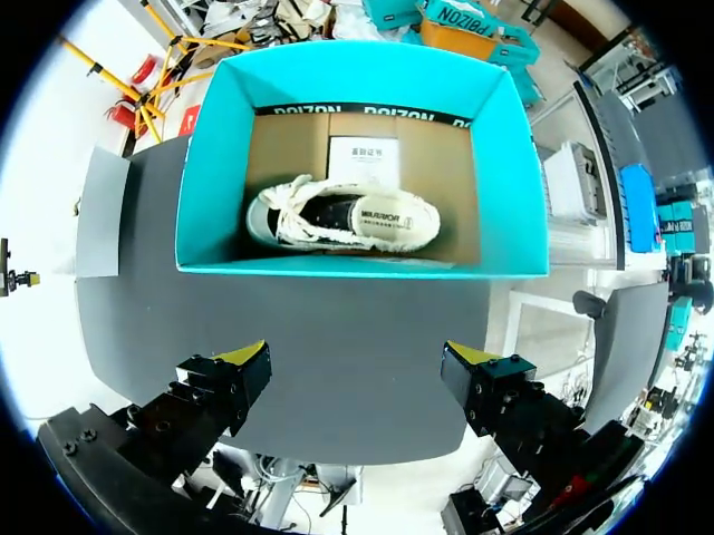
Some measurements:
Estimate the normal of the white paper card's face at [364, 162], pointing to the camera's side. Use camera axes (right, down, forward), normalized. x=-0.02, y=0.05, z=-1.00
